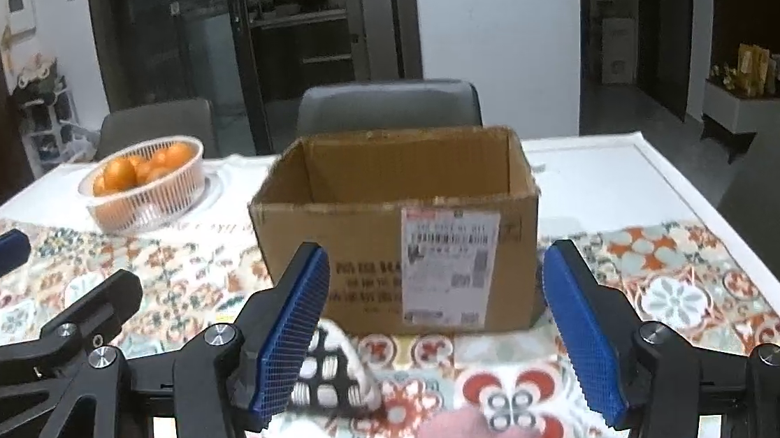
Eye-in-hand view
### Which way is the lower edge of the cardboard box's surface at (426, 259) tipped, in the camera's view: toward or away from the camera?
Away.

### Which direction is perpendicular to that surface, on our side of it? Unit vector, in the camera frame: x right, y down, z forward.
(-0.12, 0.56, -0.82)

